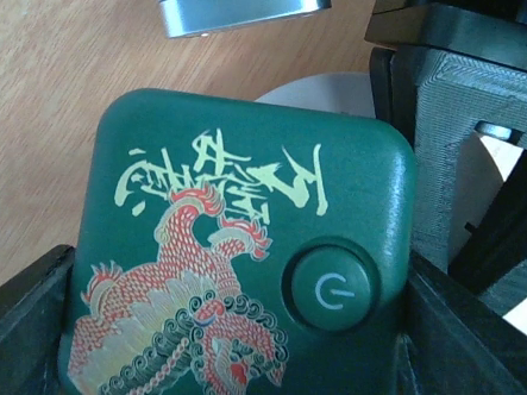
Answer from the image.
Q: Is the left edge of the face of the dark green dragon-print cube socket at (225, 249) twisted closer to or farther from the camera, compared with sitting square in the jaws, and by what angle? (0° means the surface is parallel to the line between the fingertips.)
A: Farther by 4°.
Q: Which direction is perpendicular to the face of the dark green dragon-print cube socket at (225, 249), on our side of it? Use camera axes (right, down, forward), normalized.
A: (-0.01, 0.02, -1.00)
